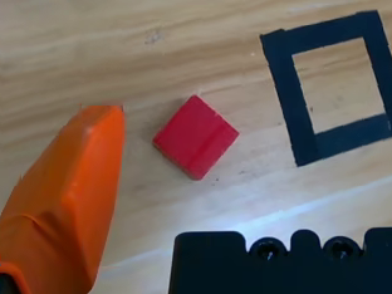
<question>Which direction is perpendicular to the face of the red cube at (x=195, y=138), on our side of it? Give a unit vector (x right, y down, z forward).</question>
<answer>(0.06, -0.07, -1.00)</answer>
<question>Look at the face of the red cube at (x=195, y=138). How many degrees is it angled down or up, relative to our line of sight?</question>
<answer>5 degrees up</answer>
